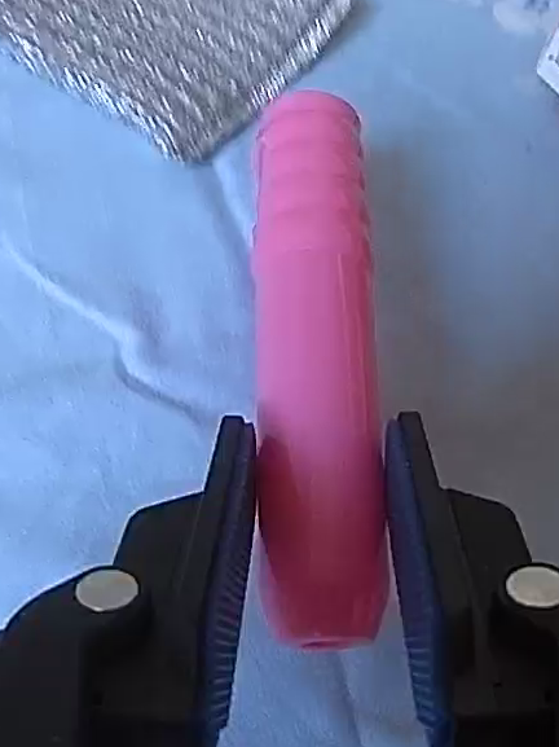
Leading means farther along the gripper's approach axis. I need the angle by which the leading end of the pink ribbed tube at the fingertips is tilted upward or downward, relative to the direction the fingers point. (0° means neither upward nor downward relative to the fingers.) 39° upward
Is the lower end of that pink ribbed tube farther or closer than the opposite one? closer
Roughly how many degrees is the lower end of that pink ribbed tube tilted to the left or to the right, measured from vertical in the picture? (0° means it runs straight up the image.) 2° to the right
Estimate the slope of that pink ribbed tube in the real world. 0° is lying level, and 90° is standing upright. 2°
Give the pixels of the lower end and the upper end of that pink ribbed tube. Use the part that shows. [327, 649] and [307, 90]
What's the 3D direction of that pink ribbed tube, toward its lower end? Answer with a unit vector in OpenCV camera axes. x=0.01, y=0.90, z=-0.44
